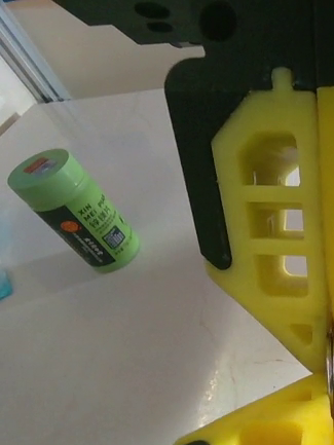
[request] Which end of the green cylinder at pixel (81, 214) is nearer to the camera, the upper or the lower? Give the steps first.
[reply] Ends: upper (30, 157); lower (125, 265)
Axis, lower to upper (right, down, forward): (-0.44, -0.70, -0.56)
Result: upper
